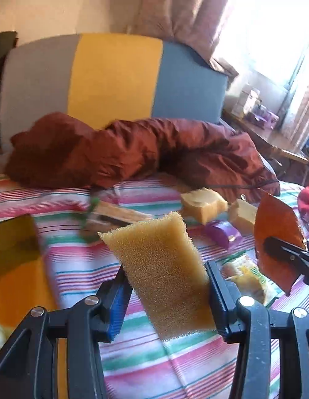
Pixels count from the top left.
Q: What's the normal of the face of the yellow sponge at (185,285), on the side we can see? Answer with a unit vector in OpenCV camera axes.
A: x=-0.06, y=-0.11, z=-0.99
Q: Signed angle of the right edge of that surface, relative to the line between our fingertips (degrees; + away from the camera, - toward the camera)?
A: 0
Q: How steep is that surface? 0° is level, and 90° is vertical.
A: 43°
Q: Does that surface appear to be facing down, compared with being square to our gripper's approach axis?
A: no
